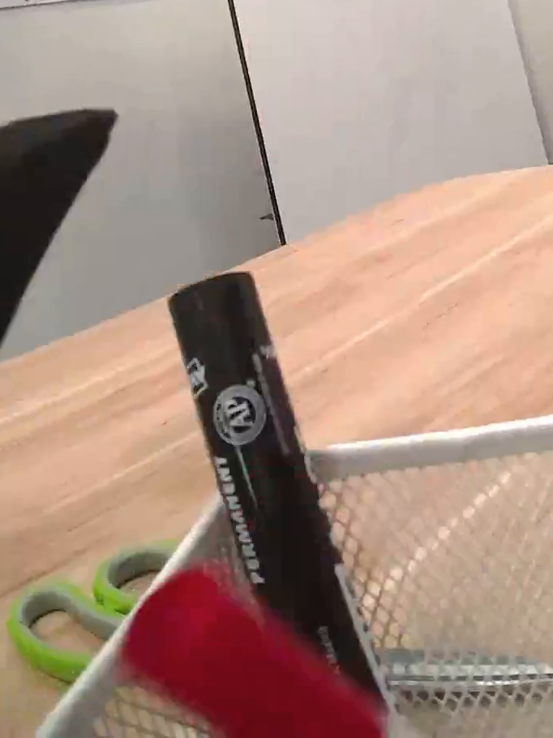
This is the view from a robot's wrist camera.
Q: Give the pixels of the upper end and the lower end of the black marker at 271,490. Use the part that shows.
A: 202,280 and 357,711
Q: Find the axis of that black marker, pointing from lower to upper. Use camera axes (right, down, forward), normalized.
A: (-0.35, -0.92, 0.17)
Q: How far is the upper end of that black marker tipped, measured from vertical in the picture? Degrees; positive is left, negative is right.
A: 20
